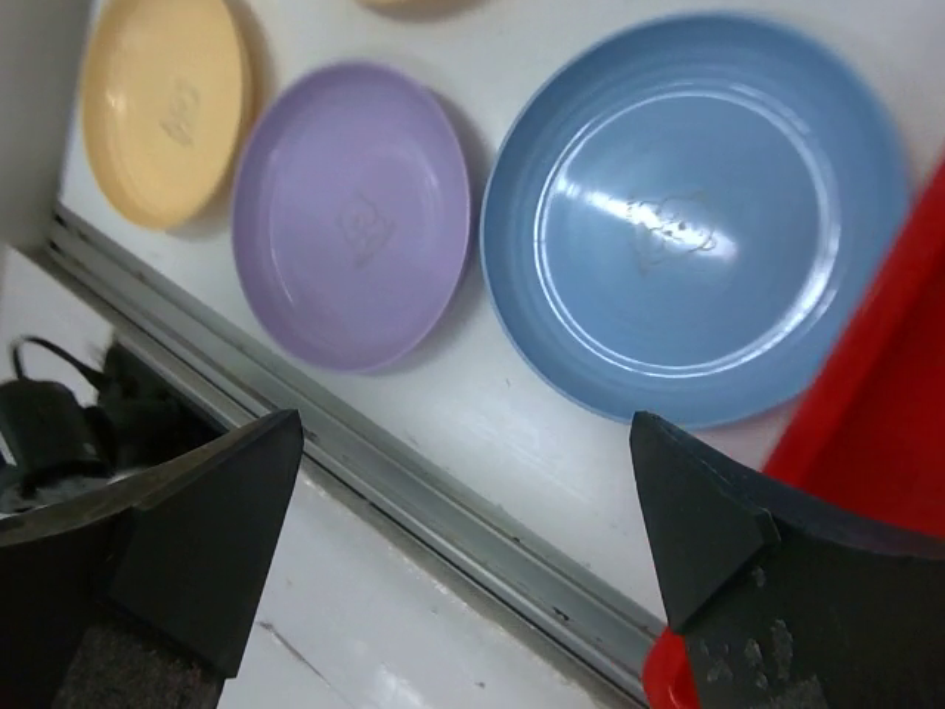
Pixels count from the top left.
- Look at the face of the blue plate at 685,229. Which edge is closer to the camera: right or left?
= the right edge
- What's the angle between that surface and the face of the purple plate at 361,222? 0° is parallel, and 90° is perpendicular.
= 1°
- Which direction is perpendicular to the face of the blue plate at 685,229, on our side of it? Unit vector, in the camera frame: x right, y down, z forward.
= x=-0.48, y=0.09, z=-0.87
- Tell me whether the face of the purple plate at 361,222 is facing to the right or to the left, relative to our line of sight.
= to the left
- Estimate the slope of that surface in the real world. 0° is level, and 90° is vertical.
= 1°
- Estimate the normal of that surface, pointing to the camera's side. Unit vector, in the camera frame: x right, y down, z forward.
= x=-0.48, y=0.10, z=-0.87
